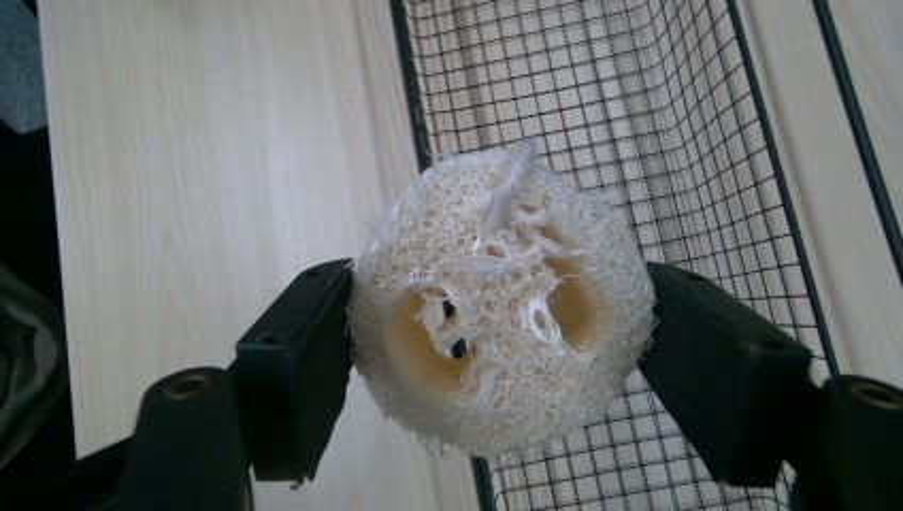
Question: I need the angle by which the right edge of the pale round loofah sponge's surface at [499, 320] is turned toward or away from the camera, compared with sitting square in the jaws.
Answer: 1 degree toward

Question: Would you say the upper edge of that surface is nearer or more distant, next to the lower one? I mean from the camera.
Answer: Nearer

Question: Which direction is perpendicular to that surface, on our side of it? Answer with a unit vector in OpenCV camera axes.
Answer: (-0.01, 0.08, -1.00)

